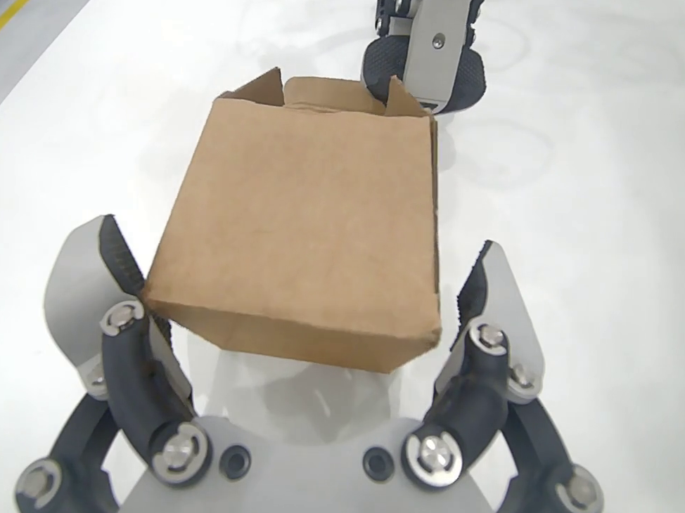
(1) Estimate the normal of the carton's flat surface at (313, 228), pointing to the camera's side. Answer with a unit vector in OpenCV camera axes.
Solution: x=0.07, y=-0.39, z=-0.92
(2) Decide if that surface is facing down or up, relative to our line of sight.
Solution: up
